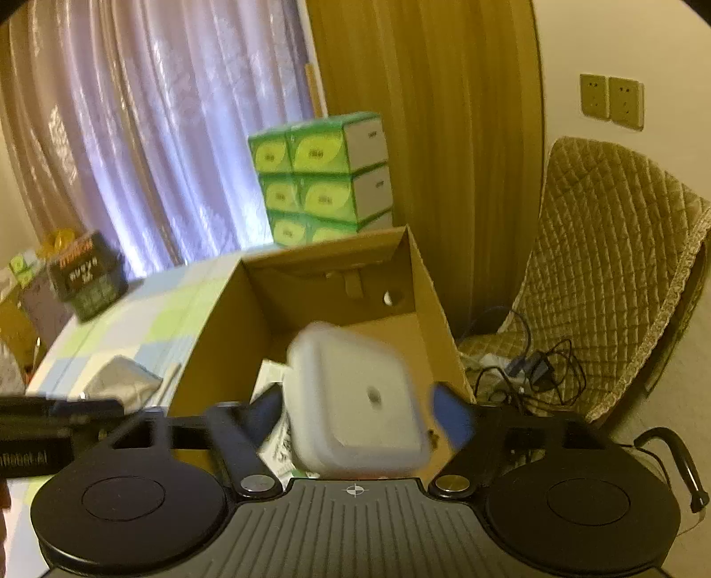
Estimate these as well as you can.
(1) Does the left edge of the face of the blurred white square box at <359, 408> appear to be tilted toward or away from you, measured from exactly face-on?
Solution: toward
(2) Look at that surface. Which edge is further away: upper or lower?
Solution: upper
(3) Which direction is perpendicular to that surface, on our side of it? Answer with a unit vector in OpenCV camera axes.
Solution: [0.53, -0.65, -0.55]
